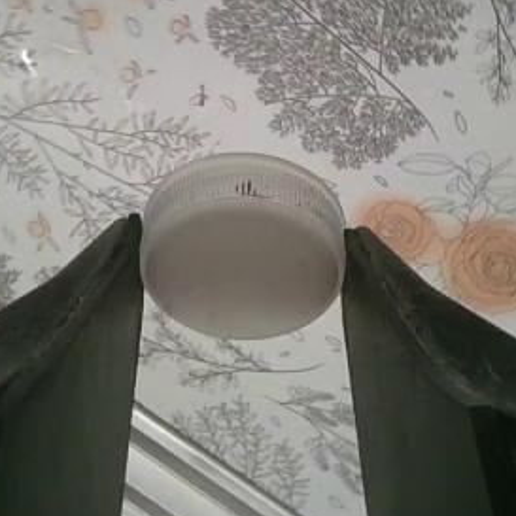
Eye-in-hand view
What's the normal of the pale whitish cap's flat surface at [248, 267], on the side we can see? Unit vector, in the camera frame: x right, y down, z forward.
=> [0.02, 0.65, -0.76]
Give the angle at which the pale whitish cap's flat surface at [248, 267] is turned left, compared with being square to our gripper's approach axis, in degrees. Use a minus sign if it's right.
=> -1
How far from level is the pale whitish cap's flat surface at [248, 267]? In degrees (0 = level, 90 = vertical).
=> 21°.
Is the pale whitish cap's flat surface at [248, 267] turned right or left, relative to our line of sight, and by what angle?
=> Right by 1°.
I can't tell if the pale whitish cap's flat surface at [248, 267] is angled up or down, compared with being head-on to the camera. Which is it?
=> Down.
